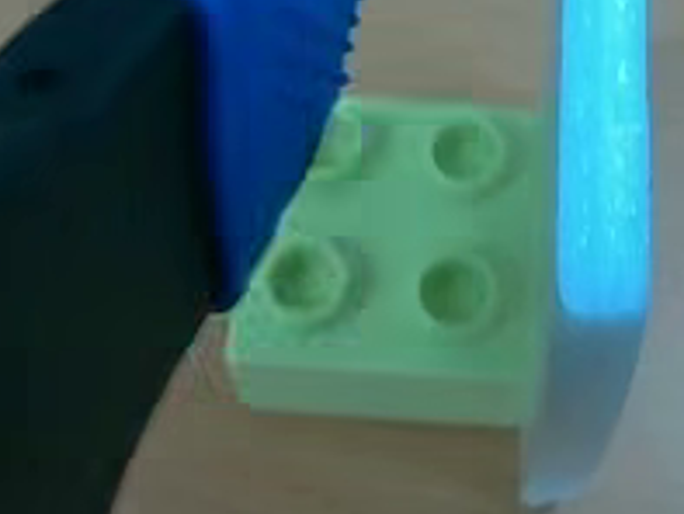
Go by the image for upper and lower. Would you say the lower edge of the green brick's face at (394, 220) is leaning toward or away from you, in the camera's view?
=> Toward me
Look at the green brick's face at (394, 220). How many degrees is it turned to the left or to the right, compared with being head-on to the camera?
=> To the left by 6 degrees
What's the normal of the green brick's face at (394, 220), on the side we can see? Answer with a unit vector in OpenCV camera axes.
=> (-0.13, -0.31, -0.94)
